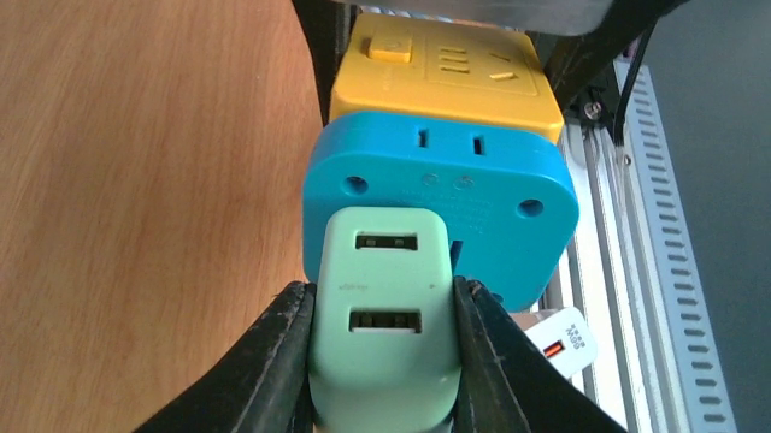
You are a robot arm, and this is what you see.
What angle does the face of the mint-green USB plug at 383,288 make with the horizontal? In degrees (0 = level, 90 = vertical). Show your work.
Normal (right, down, forward): [0.04, -0.66, -0.75]
Up: [0.30, -0.25, -0.92]
Result: 30°
